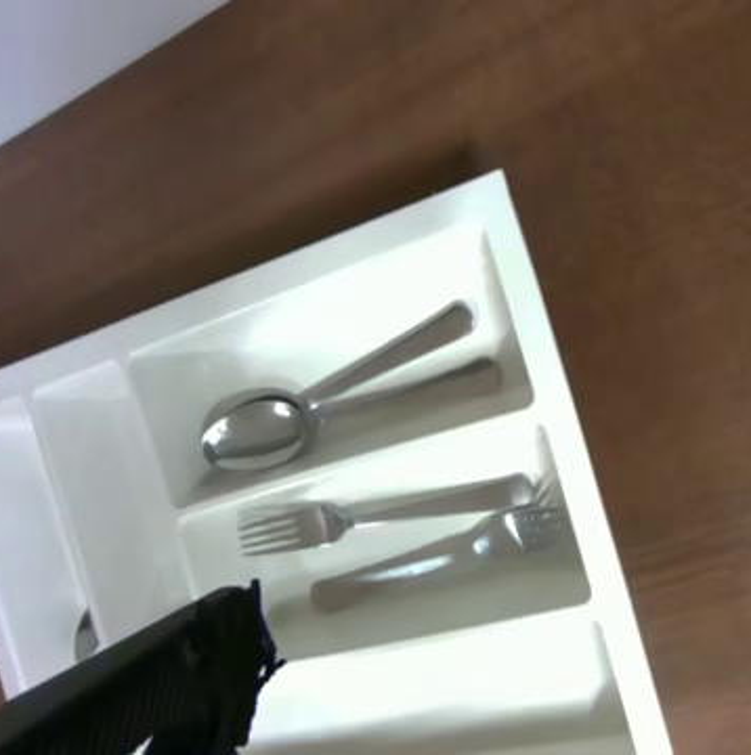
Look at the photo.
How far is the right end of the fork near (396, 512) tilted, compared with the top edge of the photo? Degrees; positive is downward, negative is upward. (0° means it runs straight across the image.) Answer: -9
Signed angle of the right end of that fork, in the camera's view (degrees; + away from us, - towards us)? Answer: -30
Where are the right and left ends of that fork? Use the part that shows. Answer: (537, 489) and (238, 537)
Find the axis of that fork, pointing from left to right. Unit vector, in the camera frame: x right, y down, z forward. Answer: (0.86, -0.19, -0.48)
